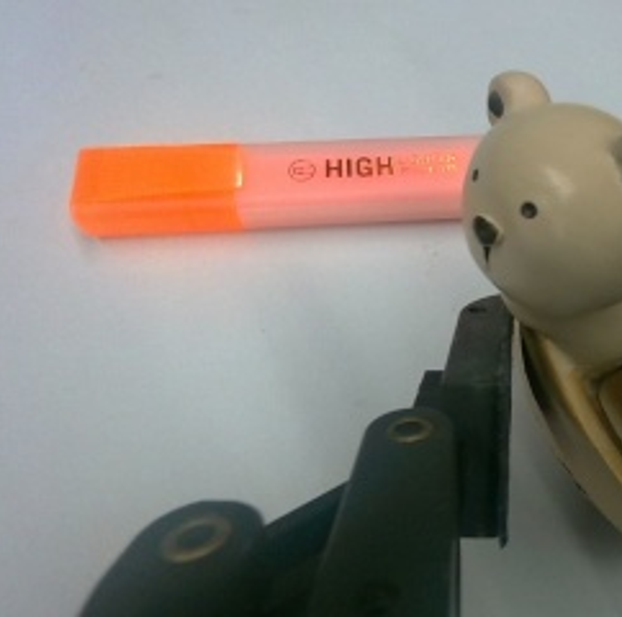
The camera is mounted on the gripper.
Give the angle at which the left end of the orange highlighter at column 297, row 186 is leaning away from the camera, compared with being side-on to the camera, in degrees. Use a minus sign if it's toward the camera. 9
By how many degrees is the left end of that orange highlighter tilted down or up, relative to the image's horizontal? 2 deg down
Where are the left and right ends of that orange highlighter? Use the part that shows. column 67, row 193 and column 479, row 180
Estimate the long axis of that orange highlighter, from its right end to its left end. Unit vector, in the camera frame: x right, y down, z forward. x=-0.99, y=0.08, z=0.15
